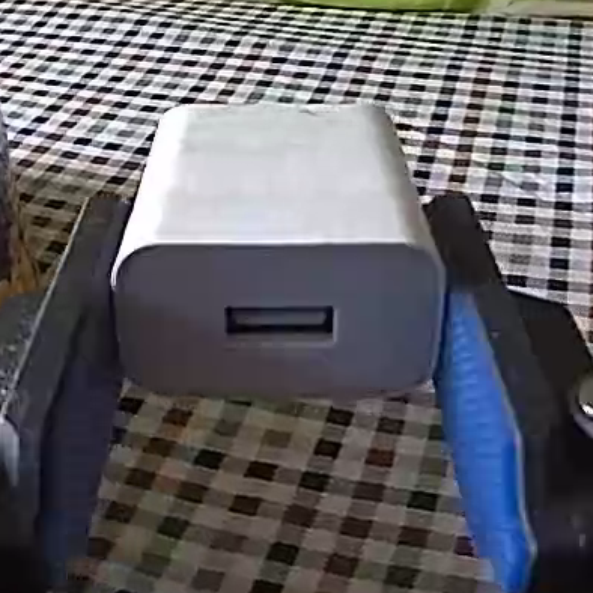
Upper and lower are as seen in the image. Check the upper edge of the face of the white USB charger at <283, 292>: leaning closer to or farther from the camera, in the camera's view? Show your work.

Normal (right, down, forward): [0.01, 0.47, -0.88]
Result: Closer to the camera

